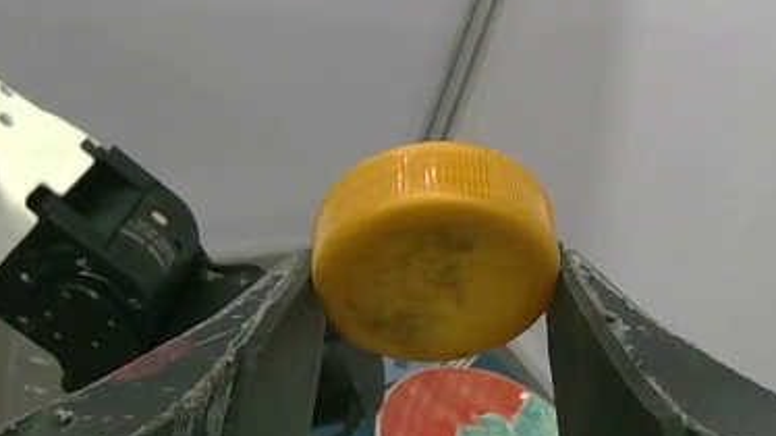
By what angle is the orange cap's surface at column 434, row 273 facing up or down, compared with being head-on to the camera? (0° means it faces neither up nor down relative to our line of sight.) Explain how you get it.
Normal (right, down, forward): x=-0.03, y=0.63, z=-0.78
Result: down by 43°
